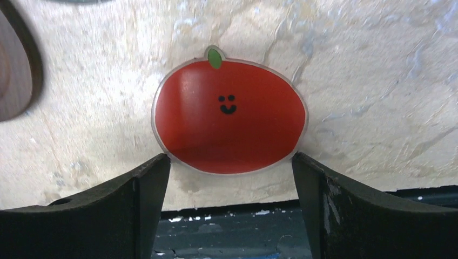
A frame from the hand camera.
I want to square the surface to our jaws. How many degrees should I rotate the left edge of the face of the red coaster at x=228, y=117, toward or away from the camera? 0 degrees
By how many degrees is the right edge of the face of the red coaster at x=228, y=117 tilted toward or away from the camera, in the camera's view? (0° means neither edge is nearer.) Toward the camera by 1 degree
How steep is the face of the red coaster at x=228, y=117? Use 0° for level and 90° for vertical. 2 degrees
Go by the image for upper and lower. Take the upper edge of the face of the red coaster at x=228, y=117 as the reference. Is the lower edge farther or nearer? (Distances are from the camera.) Farther
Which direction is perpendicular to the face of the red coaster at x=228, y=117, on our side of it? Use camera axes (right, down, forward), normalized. x=-0.02, y=0.51, z=-0.86
